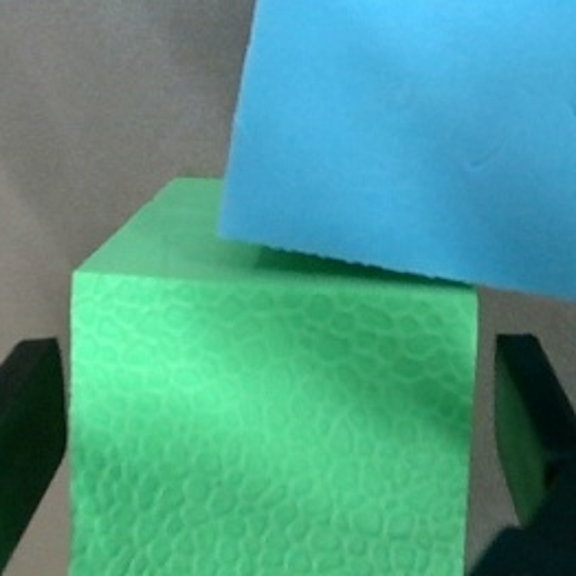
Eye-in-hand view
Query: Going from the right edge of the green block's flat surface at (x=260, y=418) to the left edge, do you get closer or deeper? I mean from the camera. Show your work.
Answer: Normal (right, down, forward): [-0.11, 0.34, -0.93]
Result: Deeper.
